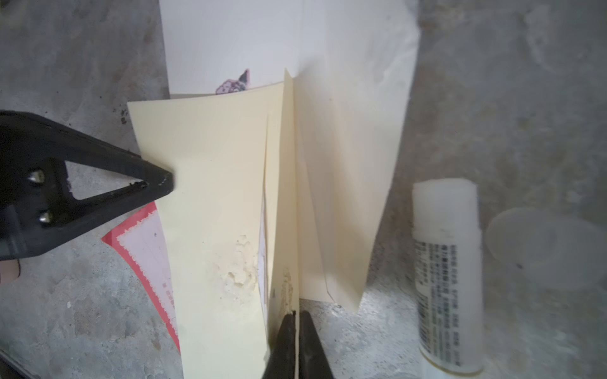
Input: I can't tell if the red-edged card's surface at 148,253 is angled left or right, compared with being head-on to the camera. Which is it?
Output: Left
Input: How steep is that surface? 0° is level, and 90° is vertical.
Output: 8 degrees
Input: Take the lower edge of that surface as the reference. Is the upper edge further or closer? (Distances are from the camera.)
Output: Closer
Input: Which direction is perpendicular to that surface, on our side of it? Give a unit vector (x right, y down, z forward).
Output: (-0.18, 0.16, -0.97)
